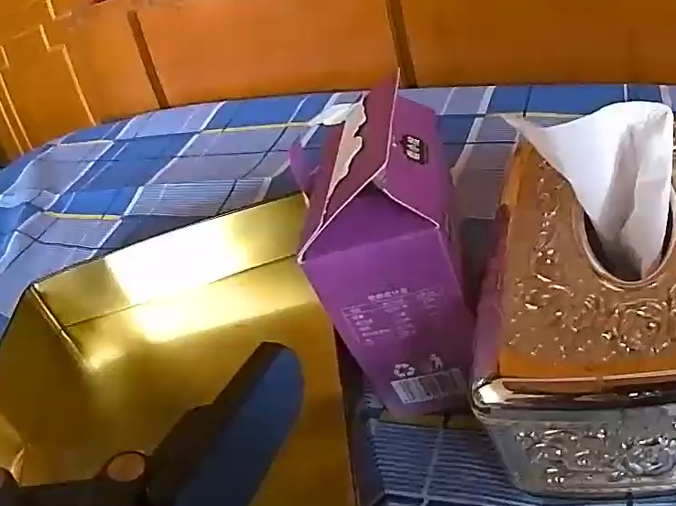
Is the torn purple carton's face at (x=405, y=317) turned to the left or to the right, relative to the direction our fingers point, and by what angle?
12 deg right
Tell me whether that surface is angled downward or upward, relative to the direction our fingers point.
down
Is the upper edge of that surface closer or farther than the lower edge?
closer
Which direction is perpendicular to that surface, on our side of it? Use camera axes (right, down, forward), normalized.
x=-0.07, y=0.63, z=-0.78
